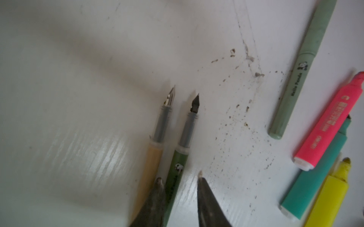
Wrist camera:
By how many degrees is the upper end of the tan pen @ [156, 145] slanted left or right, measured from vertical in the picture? 15 deg right.
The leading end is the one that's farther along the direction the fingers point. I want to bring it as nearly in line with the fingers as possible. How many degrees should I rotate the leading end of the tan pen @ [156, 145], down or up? Turn it 61 deg down.
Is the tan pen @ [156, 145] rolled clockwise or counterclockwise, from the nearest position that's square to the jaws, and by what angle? 18 deg clockwise.
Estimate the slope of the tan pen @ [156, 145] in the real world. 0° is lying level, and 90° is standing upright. 2 deg.
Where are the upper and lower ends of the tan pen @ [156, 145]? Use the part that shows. [172, 86] and [135, 223]
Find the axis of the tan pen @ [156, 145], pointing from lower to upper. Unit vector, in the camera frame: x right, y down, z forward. [0.28, -0.96, 0.04]
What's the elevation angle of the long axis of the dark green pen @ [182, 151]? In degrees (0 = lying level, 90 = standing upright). 1 deg.
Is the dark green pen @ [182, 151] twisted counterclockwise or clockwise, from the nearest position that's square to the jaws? Clockwise.
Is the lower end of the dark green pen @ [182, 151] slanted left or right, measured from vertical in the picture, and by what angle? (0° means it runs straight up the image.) 16 deg left.
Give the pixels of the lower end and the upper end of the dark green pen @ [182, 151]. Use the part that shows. [160, 224] and [198, 94]
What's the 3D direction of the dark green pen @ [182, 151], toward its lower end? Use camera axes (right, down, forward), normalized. [-0.30, 0.95, -0.02]
